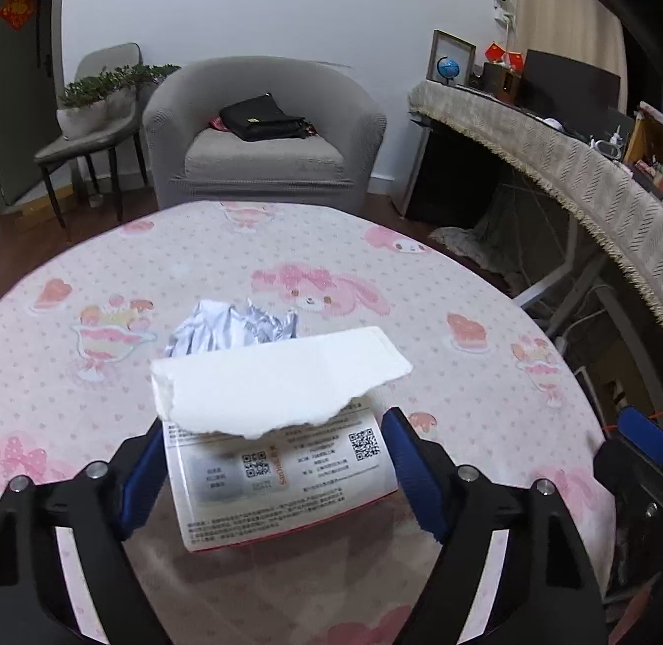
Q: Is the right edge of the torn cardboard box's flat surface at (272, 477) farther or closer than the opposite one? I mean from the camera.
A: farther
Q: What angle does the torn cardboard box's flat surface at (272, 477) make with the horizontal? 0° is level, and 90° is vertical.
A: 11°
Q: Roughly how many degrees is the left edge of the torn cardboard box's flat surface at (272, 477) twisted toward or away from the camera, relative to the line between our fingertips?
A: 12° toward
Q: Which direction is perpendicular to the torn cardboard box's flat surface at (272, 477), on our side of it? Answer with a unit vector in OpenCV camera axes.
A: (0.34, -0.54, -0.76)
